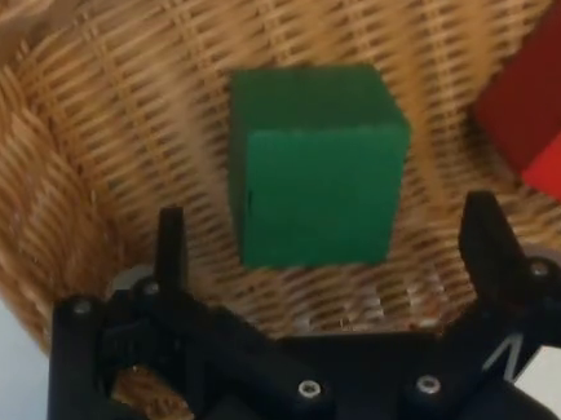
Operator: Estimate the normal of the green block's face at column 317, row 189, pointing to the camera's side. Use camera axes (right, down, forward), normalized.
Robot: (0.10, 0.56, -0.82)
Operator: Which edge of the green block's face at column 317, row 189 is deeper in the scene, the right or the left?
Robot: right
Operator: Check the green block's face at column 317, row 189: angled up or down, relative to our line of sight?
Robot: down
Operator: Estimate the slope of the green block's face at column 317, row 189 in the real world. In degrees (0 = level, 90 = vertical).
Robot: 2°
